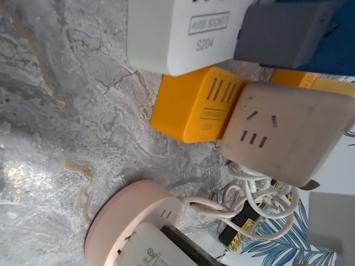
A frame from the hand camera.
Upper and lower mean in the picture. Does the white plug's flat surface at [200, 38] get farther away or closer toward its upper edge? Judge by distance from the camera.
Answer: closer
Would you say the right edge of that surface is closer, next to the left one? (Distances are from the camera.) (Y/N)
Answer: N
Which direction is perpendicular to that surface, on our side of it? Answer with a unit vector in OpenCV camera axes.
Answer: x=0.77, y=0.37, z=-0.52
